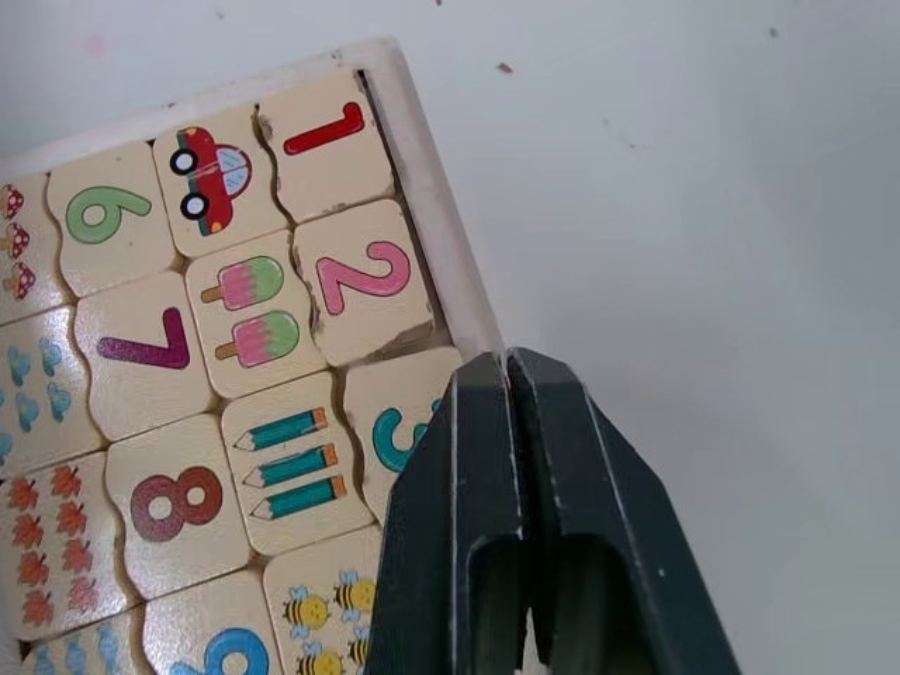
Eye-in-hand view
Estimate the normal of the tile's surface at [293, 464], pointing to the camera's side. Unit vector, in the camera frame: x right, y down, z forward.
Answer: x=-0.03, y=-0.13, z=-0.99
